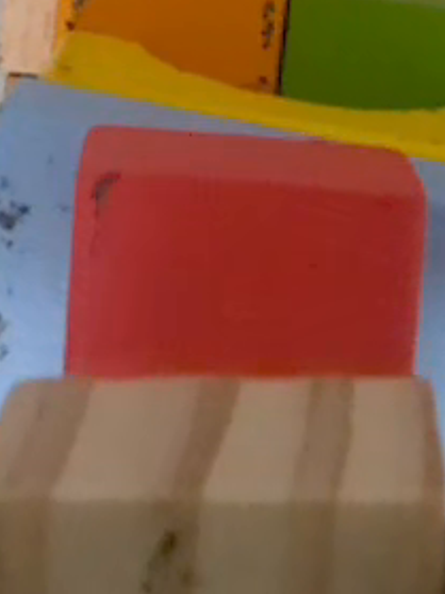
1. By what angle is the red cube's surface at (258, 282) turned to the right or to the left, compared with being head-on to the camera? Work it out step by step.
Normal (right, down, forward): [0.02, 0.29, -0.96]
Result: right by 3 degrees
